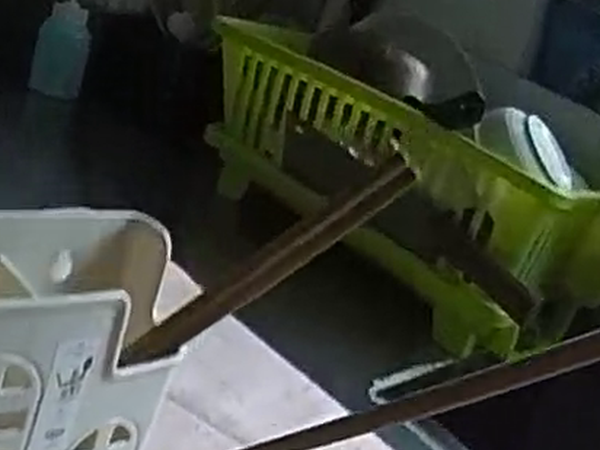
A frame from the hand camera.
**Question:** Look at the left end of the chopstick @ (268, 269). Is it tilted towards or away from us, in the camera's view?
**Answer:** Away.

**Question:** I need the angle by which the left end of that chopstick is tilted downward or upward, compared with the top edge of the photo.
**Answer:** Down by 34 deg.

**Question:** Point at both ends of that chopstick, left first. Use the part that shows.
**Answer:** (121, 366) and (413, 170)

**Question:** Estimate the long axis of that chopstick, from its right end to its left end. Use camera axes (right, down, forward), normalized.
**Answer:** (-0.82, 0.55, 0.12)

